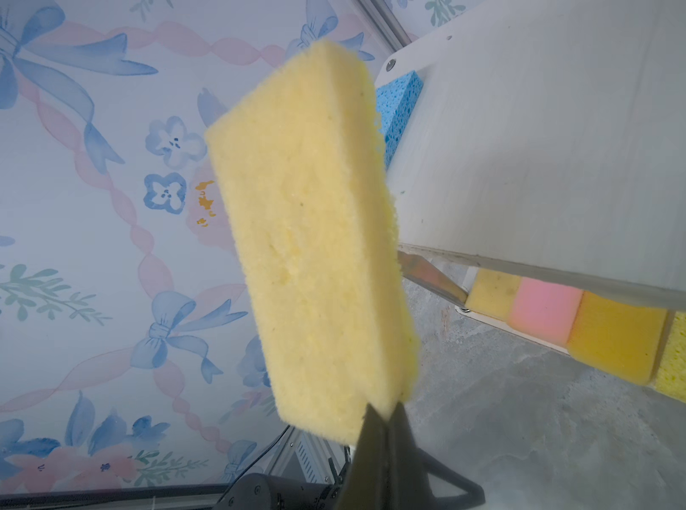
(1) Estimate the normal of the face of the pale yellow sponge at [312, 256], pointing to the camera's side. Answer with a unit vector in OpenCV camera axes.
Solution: [-0.66, 0.19, -0.73]
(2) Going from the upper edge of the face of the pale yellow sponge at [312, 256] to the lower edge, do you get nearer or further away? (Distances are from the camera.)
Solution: Further away
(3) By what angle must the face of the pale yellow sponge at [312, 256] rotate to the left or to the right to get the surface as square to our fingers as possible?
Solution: Turn it 34 deg right
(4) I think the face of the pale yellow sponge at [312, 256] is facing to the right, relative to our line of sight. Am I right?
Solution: Nope
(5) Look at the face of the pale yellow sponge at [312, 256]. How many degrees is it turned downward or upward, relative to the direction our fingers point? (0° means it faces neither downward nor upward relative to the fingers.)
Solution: 14 deg up
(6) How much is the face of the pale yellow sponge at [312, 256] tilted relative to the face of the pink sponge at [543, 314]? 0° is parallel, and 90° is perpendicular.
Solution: 36 deg
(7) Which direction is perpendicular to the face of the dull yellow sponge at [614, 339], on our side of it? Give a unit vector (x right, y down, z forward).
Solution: [-0.74, -0.39, -0.54]
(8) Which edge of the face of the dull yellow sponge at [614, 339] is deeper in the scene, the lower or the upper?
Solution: Upper
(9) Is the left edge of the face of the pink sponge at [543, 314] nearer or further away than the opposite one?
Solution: Further away
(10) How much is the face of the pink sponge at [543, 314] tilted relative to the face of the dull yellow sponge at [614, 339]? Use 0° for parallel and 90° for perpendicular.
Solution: 2 deg
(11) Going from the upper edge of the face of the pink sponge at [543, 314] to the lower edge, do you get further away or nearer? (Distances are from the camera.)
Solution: Nearer
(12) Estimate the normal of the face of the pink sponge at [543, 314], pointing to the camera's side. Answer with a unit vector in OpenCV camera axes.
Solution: [-0.76, -0.39, -0.52]
